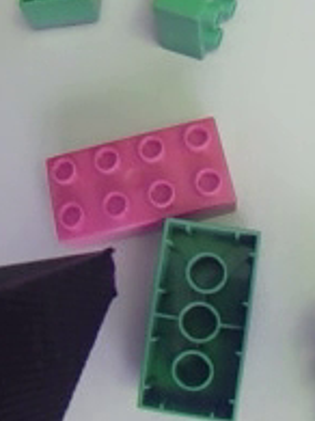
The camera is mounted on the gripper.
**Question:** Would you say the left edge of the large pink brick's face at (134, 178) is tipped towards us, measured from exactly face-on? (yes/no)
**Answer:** no

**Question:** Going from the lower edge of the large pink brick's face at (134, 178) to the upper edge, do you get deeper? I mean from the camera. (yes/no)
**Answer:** yes

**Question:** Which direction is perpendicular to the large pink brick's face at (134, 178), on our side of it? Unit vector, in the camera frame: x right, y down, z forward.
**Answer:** (-0.15, -0.23, -0.96)

